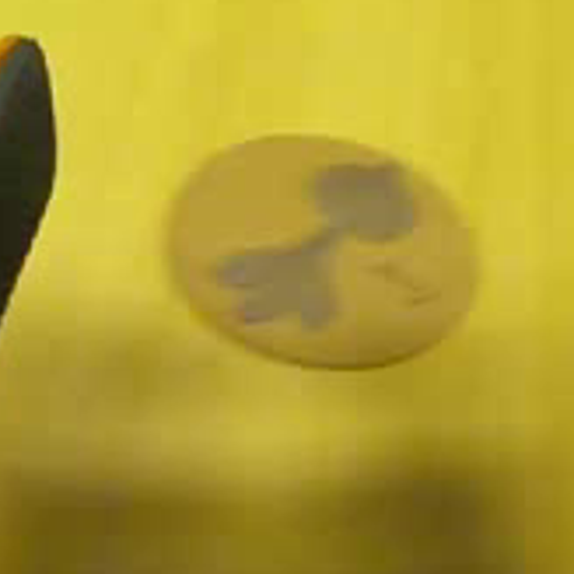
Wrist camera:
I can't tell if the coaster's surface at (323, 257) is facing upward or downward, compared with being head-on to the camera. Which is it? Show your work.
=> Normal (right, down, forward): x=0.29, y=-0.38, z=-0.88
Result: upward
